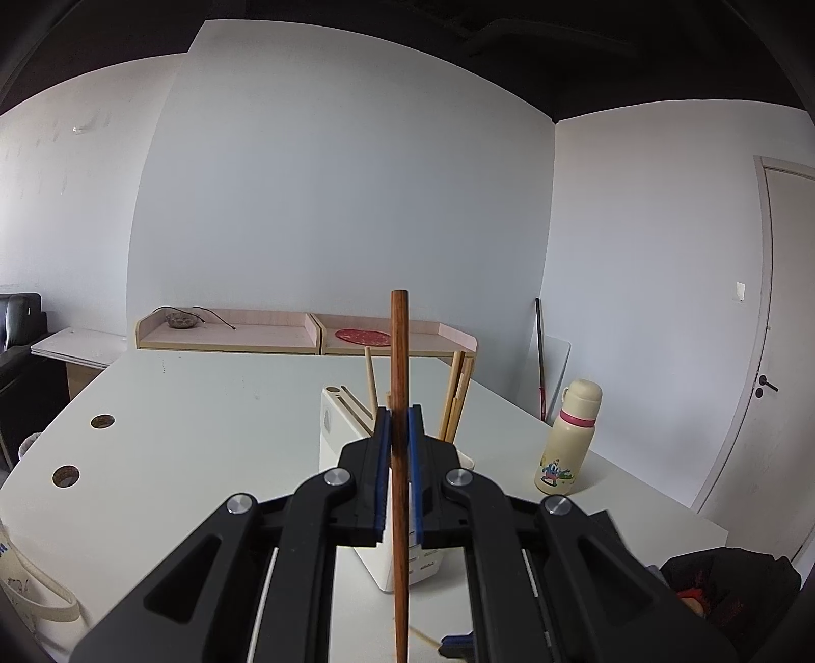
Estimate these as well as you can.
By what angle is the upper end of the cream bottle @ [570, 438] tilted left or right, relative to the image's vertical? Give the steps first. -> Ends: upper [585, 380]; lower [550, 495]
Result: right by 17 deg
